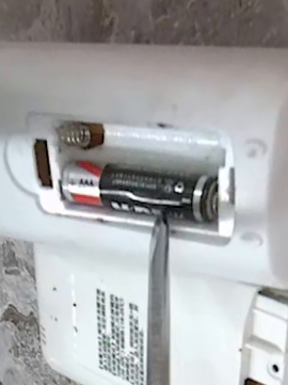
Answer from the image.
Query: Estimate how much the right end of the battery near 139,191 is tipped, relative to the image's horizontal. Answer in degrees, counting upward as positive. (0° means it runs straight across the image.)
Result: -8
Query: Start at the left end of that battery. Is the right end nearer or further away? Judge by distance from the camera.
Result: nearer
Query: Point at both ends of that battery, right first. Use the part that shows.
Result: 220,202 and 58,180
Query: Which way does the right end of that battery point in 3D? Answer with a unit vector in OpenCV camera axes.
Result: (0.83, 0.10, -0.55)
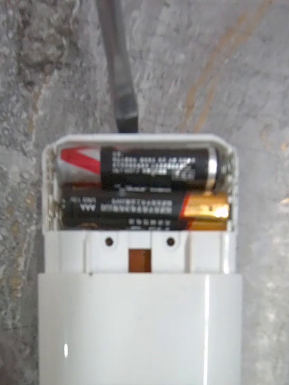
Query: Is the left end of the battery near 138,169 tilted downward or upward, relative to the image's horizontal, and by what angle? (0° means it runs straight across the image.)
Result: upward by 2 degrees
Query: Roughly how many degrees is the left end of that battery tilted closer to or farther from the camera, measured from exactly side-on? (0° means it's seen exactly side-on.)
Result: closer to the camera by 1 degree
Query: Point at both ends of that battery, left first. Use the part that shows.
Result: 57,166 and 218,171
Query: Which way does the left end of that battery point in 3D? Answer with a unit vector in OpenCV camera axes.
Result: (-1.00, -0.03, -0.04)
